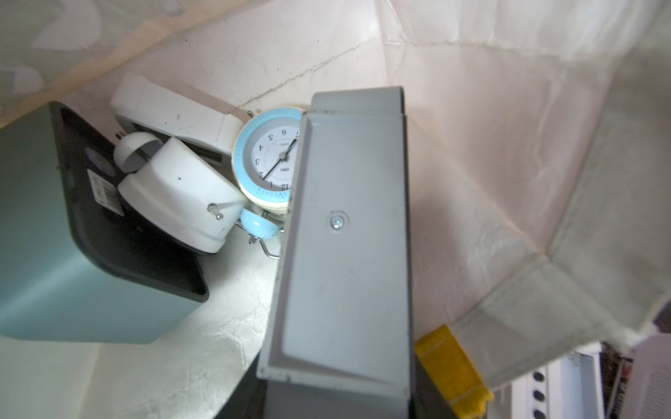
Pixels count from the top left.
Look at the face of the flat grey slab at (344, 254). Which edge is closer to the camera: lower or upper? lower
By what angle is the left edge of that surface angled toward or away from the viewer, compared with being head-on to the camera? away by 5°
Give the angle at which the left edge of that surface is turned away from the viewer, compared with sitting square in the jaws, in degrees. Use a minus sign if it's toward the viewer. 8
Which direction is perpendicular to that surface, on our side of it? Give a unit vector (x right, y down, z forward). [-0.13, -0.40, -0.91]
